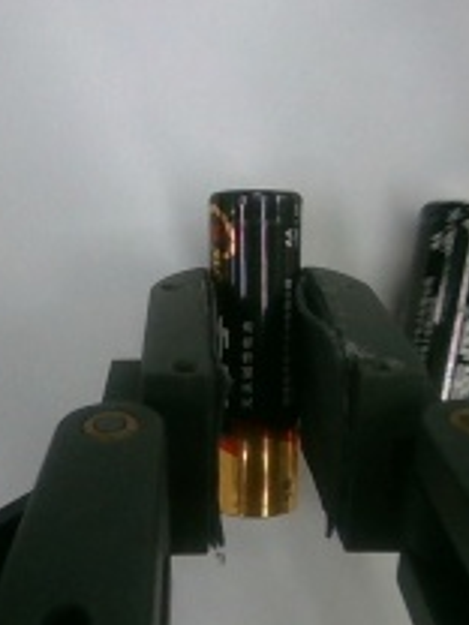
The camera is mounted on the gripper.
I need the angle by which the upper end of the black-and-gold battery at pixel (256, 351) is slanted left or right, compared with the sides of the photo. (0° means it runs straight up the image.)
Left by 3°

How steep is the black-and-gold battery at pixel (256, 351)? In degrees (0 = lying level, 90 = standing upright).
2°

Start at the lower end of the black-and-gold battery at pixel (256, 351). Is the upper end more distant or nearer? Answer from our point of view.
Nearer

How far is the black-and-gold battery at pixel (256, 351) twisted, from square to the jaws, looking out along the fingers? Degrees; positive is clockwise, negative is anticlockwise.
-4

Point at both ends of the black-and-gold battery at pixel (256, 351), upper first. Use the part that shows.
(247, 190) and (265, 515)

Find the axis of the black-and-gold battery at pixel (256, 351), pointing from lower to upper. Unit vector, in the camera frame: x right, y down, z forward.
[-0.06, -0.99, -0.08]

